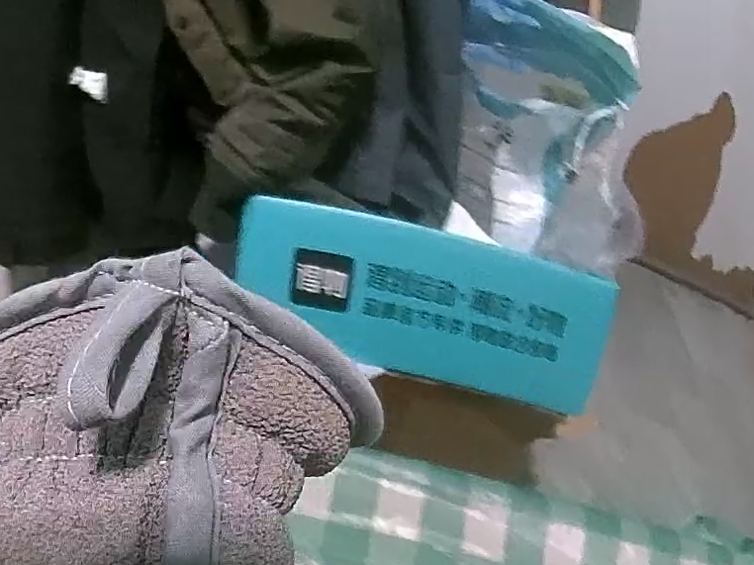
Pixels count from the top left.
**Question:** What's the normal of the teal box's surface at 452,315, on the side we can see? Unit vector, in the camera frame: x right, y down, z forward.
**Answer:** [0.07, 0.25, -0.97]

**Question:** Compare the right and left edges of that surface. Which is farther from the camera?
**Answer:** right

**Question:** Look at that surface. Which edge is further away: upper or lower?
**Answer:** lower

